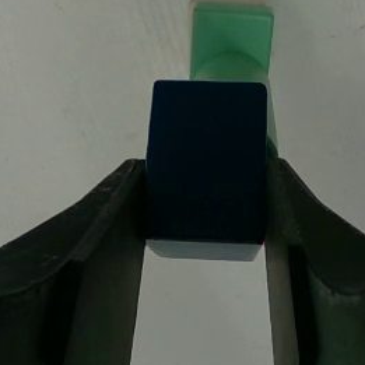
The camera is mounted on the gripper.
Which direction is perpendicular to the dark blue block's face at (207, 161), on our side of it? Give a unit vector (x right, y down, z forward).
[-0.06, -0.19, -0.98]
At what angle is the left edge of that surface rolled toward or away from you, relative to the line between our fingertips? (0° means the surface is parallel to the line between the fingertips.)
1 degree toward
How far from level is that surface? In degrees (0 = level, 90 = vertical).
41 degrees
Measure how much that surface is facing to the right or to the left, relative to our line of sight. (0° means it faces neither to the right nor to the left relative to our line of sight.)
1 degree left
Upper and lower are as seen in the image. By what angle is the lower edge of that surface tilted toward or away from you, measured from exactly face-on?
13 degrees toward
